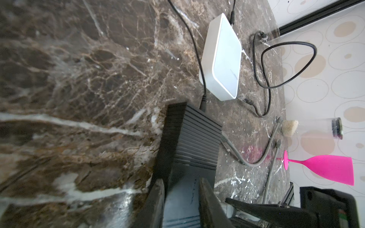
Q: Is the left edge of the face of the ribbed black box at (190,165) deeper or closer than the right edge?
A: closer
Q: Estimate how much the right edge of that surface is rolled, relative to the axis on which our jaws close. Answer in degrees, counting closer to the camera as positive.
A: -40
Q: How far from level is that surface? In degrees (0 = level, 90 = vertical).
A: 2°
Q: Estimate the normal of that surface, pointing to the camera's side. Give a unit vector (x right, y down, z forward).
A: [0.66, -0.06, -0.75]
